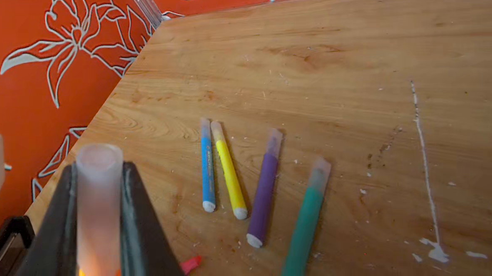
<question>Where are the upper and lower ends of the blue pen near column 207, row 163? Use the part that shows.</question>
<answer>column 204, row 118 and column 210, row 212</answer>
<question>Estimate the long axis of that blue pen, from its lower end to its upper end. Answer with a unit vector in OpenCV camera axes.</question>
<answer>(-0.09, -0.76, 0.64)</answer>
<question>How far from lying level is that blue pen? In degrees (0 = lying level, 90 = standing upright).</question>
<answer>0°</answer>
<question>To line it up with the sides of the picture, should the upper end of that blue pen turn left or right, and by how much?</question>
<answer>Turn it right by 3°</answer>
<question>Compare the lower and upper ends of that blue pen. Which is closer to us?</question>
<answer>Lower</answer>
